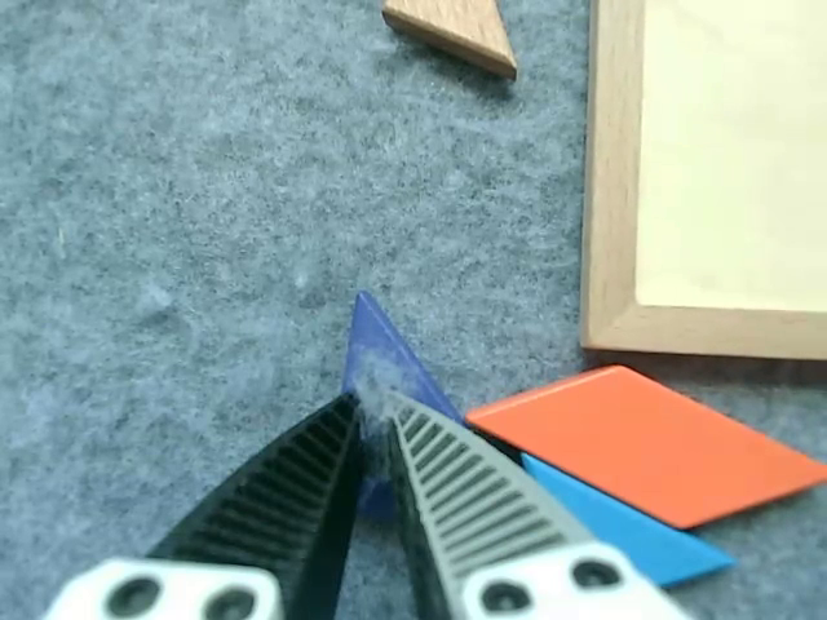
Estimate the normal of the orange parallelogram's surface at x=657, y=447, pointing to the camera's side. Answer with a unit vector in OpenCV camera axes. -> x=-0.07, y=-0.05, z=-1.00
